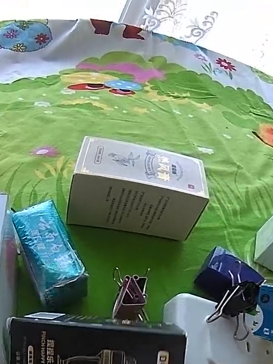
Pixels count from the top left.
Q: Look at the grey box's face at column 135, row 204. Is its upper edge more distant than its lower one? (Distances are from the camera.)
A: No.
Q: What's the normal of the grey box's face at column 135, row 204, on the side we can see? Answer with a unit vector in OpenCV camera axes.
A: x=-0.01, y=0.60, z=-0.80
